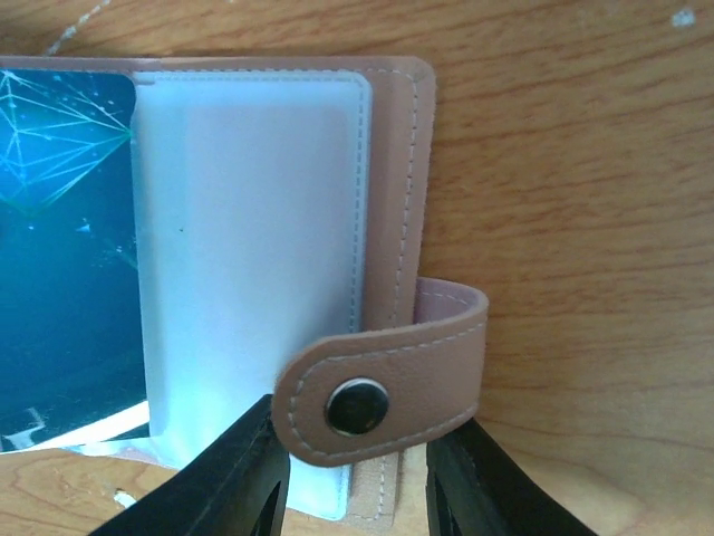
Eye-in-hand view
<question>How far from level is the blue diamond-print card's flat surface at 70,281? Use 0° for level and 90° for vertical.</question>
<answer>36 deg</answer>
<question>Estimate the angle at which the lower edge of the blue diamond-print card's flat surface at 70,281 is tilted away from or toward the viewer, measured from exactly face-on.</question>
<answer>away by 13 deg</answer>
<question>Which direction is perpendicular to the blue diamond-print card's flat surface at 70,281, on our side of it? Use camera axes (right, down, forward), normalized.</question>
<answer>x=0.35, y=0.20, z=-0.91</answer>
